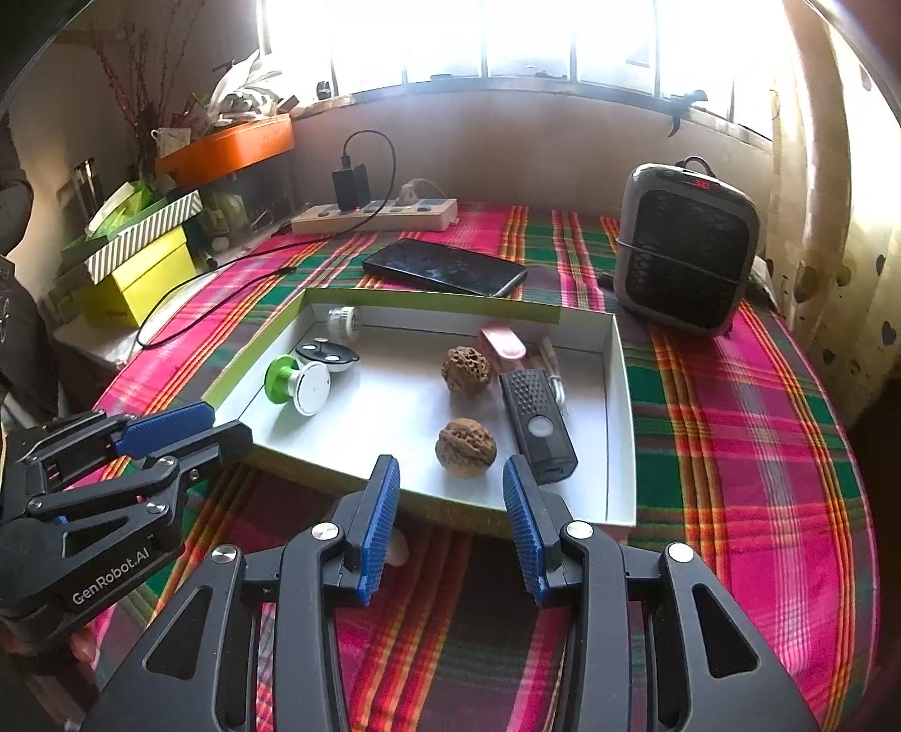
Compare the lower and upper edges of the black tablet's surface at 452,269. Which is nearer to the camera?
The lower edge
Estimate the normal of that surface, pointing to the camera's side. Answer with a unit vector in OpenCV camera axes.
(-0.04, -0.73, -0.69)
